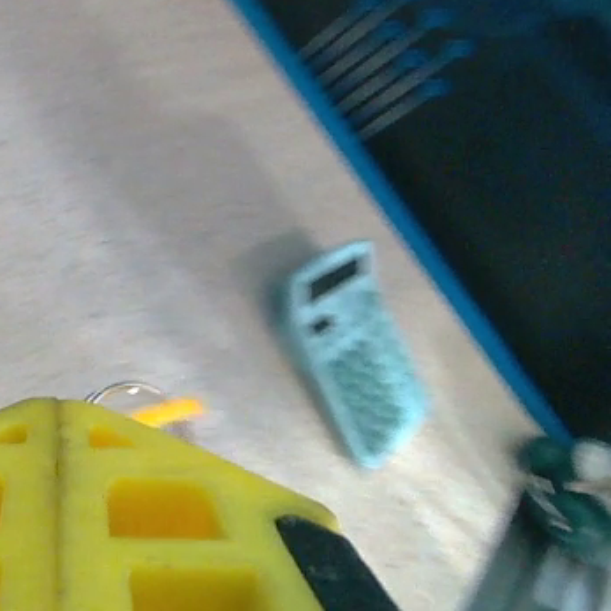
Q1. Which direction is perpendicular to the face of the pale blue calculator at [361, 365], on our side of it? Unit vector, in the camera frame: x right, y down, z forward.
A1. x=0.78, y=-0.24, z=-0.58

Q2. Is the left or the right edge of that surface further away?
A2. right

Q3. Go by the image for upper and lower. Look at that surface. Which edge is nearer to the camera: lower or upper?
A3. lower

